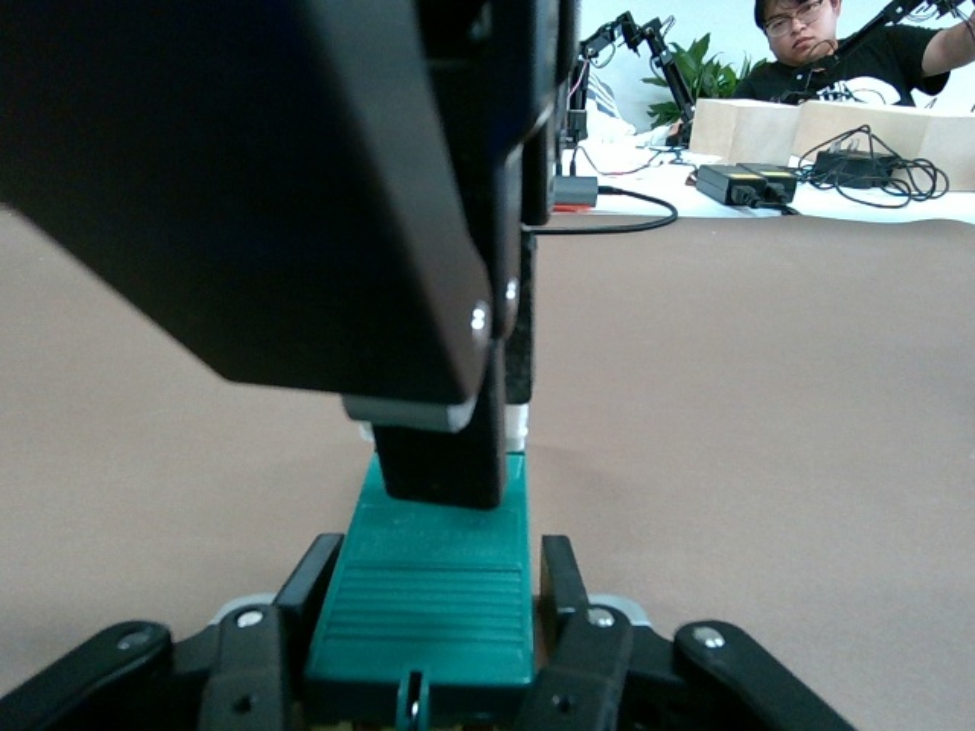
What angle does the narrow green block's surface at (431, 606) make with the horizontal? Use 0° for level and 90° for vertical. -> 3°.
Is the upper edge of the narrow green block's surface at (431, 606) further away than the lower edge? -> Yep.
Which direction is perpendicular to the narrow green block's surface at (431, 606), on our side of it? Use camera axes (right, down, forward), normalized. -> x=0.01, y=-0.87, z=-0.49
